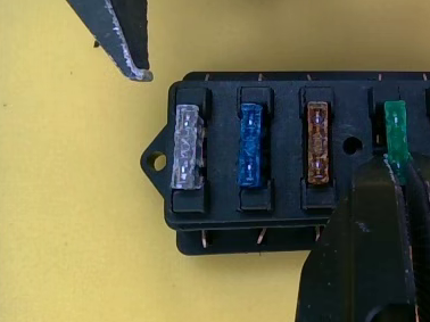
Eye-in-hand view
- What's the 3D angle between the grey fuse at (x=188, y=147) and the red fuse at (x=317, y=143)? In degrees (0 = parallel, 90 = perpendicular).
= 3°
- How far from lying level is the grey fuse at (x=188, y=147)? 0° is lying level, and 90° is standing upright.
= 1°
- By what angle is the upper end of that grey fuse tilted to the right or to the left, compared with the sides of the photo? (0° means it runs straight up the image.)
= Right by 1°
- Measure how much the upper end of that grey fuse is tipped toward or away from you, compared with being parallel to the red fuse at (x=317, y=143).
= Toward by 1°
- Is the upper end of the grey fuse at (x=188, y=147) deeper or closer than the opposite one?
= Deeper
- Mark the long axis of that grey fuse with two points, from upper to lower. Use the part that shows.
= (x=189, y=105) and (x=188, y=189)
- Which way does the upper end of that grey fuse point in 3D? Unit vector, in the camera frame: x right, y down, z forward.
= x=-0.01, y=-0.99, z=0.14
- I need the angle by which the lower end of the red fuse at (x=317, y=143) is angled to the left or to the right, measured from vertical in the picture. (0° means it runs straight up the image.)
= 0°
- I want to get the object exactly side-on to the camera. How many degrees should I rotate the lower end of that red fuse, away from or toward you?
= Turn it away from me by 12°
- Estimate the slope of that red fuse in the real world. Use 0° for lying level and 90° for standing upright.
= 3°
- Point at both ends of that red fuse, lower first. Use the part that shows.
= (x=317, y=184) and (x=318, y=102)
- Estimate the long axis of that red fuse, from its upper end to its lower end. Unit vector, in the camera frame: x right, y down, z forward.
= x=-0.05, y=0.99, z=-0.16
